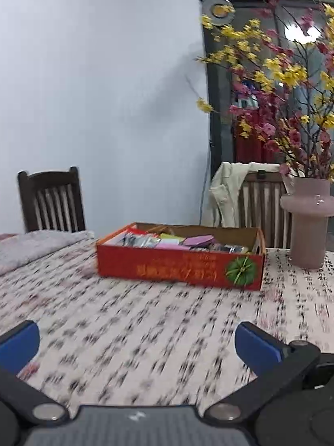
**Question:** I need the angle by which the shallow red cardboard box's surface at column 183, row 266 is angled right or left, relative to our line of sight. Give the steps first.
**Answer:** Normal (right, down, forward): (-0.26, 0.24, -0.94)
Result: 13 deg left

